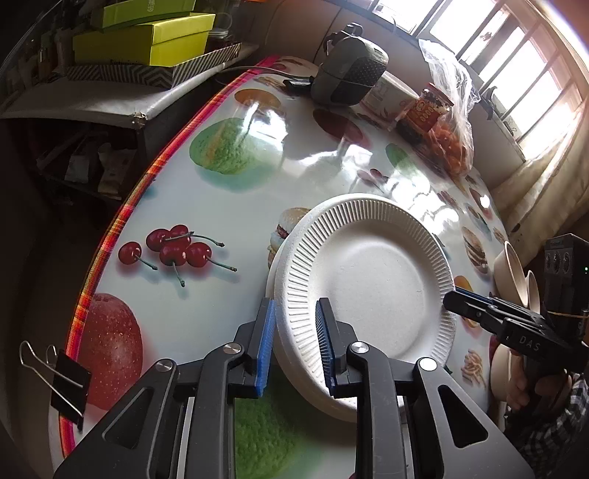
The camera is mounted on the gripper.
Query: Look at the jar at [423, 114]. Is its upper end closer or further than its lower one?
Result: closer
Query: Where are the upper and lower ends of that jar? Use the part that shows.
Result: [442, 91] and [403, 137]
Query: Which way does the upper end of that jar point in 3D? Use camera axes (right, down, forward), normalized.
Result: [0.36, -0.47, -0.81]
